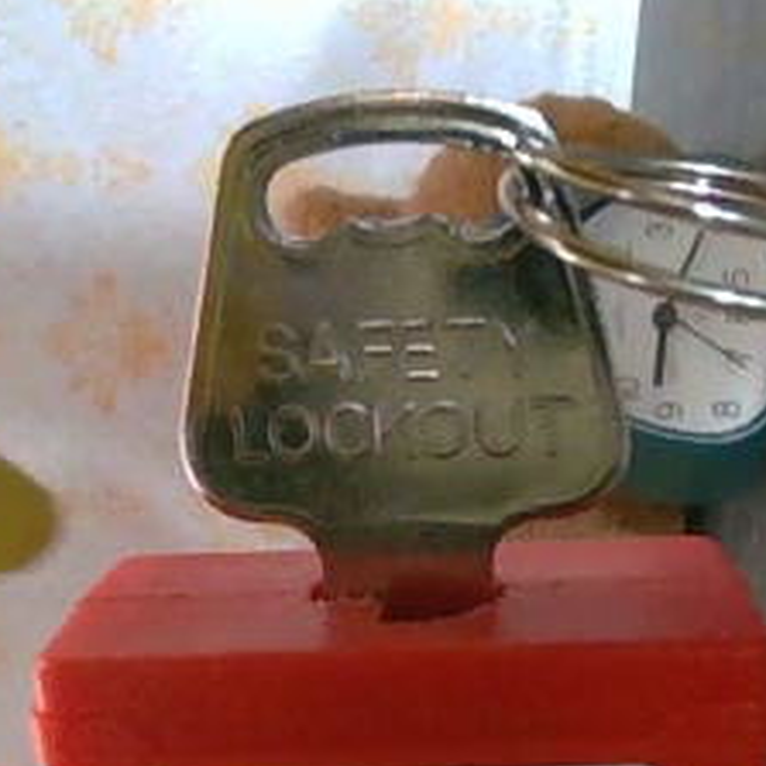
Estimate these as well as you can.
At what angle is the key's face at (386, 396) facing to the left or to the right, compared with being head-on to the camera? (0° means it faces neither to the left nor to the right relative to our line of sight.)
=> 4 degrees left
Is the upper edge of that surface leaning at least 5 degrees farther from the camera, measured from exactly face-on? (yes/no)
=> yes
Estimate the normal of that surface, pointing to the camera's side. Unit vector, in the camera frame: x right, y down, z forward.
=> [-0.08, -0.27, -0.96]
